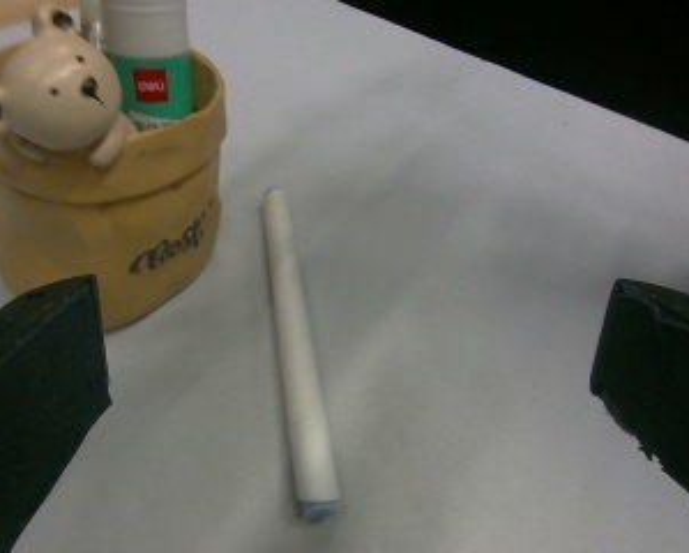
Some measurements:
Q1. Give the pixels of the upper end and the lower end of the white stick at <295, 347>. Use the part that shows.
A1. <272, 189> and <320, 519>

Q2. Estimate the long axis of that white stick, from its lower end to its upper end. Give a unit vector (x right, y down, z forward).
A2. [-0.19, -0.75, 0.64]

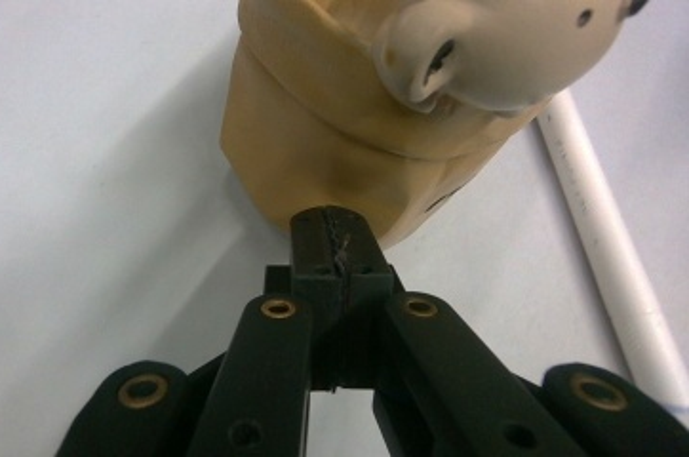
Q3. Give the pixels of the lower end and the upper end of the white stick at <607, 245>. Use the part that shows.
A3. <679, 421> and <550, 97>

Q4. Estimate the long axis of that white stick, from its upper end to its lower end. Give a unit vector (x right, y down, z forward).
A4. [0.16, 0.94, -0.31]

